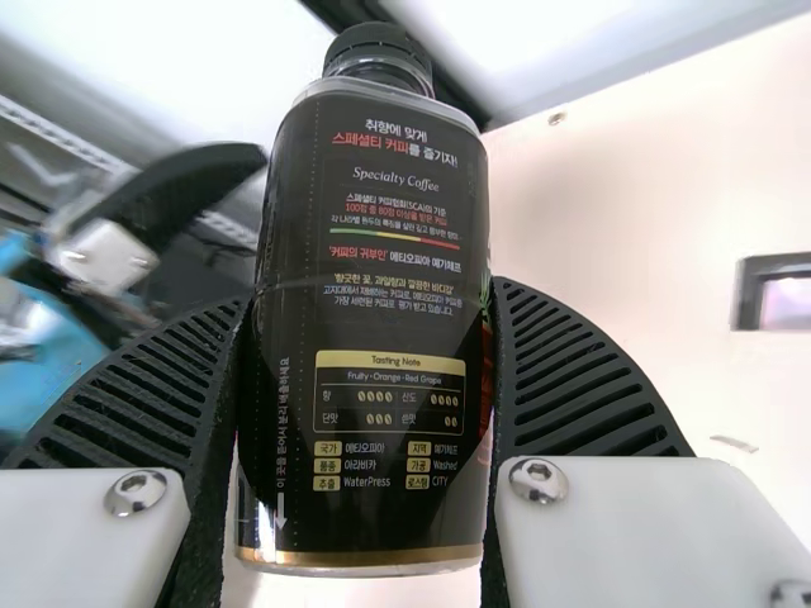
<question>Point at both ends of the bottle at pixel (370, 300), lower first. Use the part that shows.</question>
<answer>(360, 575) and (381, 23)</answer>
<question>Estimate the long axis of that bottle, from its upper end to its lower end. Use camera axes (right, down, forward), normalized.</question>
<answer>[-0.02, 0.97, -0.23]</answer>
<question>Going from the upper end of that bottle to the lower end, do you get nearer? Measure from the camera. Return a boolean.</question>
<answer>true</answer>
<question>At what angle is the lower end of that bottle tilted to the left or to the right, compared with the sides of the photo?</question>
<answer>2° left</answer>
